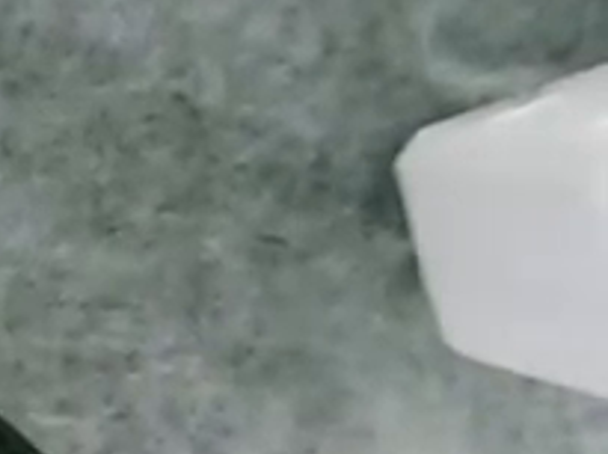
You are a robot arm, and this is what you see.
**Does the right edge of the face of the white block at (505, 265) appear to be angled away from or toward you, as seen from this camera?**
Toward me

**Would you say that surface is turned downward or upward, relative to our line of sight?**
Downward

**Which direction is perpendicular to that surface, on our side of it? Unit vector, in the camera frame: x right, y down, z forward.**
x=-0.87, y=0.27, z=-0.42

